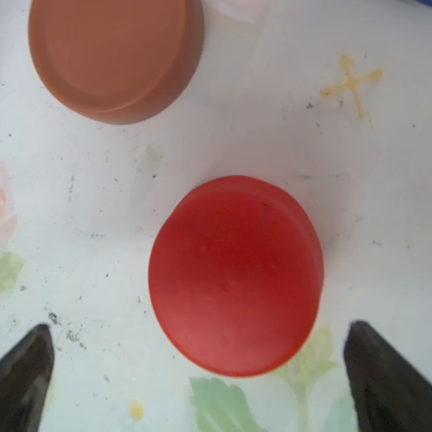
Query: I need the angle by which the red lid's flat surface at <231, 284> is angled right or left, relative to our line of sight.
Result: 9 deg left
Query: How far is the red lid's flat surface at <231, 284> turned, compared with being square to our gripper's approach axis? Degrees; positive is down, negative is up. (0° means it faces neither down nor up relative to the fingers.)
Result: -30
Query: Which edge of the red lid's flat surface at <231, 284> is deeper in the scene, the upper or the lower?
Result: the lower edge
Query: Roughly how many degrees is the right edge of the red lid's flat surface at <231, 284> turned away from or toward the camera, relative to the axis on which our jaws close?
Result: 14 deg toward the camera
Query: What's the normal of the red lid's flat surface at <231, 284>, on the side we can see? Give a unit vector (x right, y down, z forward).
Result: x=-0.20, y=0.13, z=-0.97
